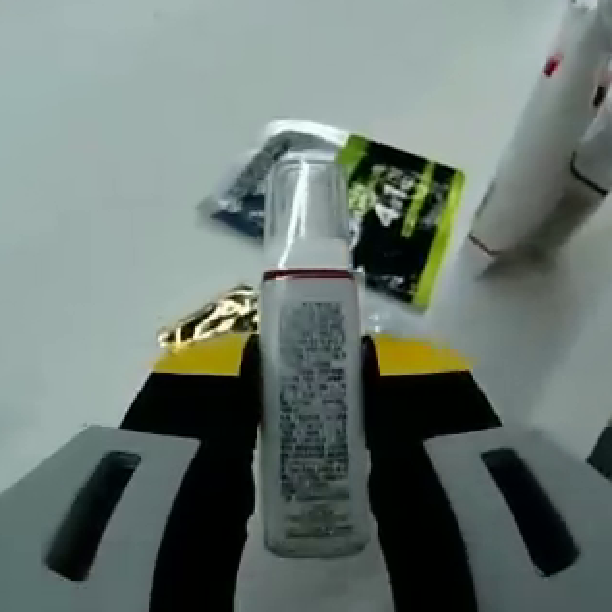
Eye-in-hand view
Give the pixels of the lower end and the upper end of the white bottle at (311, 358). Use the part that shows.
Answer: (310, 557) and (308, 153)
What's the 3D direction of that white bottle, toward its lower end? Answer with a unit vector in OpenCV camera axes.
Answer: x=0.00, y=0.94, z=-0.34
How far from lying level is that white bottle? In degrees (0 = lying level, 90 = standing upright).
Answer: 3 degrees.
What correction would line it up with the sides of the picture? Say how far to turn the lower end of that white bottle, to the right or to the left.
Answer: 0 degrees.
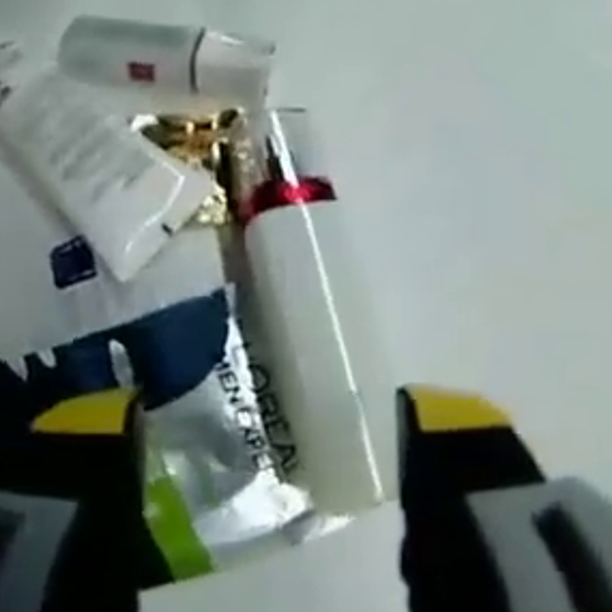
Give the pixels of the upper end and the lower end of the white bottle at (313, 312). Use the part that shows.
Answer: (260, 112) and (364, 510)
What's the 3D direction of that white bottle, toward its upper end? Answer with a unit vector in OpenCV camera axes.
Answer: x=-0.25, y=-0.96, z=0.11
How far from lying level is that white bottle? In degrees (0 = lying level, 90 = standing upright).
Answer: 4 degrees.
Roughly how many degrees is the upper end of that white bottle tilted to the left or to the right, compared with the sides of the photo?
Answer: To the left by 15 degrees.
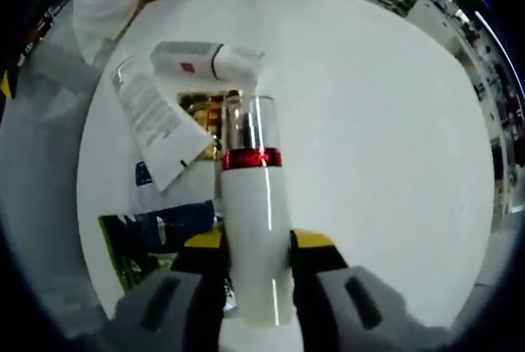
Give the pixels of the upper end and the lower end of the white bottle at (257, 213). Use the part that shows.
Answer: (246, 97) and (271, 326)
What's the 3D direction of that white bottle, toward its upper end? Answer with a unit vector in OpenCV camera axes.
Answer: x=-0.11, y=-0.98, z=0.15
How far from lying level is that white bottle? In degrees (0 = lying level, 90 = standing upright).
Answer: 4 degrees.
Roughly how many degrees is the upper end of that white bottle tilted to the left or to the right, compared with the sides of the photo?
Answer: To the left by 6 degrees.
